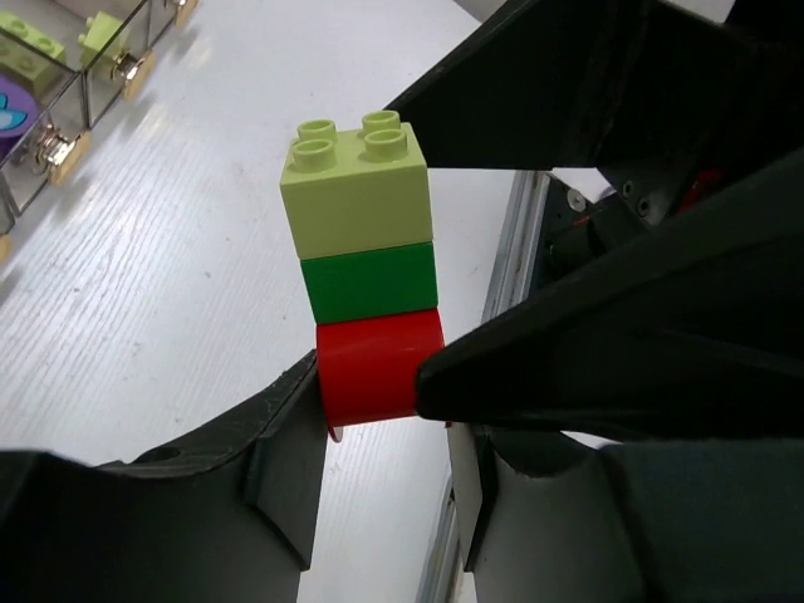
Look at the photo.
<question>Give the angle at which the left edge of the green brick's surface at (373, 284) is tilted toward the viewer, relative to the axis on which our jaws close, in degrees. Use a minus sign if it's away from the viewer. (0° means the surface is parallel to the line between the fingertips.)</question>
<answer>6</answer>
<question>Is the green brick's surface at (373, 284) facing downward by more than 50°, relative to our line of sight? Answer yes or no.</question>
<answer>no</answer>
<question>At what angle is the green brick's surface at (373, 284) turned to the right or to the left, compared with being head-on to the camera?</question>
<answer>right by 3°</answer>
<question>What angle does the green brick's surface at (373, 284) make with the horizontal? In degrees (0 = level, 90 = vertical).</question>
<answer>54°</answer>
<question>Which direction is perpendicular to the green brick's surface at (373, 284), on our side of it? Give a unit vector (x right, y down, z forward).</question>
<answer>x=0.10, y=0.56, z=-0.82</answer>
